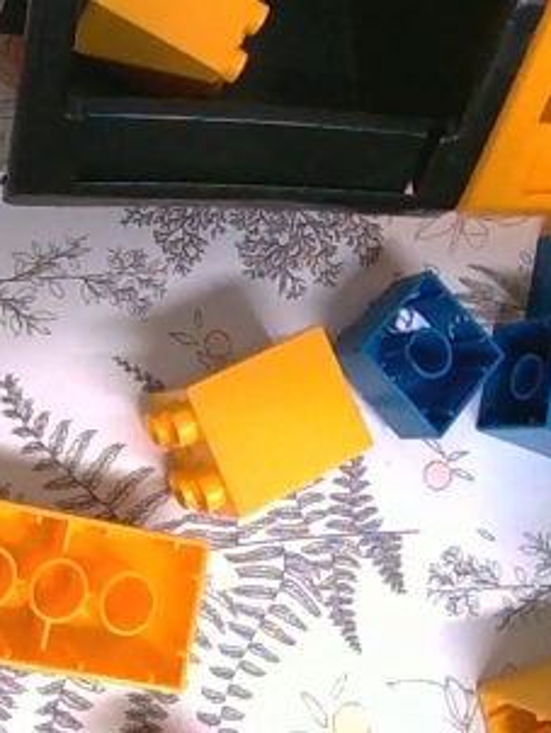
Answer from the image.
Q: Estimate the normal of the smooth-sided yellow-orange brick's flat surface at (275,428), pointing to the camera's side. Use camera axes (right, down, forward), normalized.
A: [0.39, -0.09, -0.92]
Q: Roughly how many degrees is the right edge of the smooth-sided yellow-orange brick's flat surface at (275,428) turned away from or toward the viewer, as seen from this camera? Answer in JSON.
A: {"direction": "away", "degrees": 23}
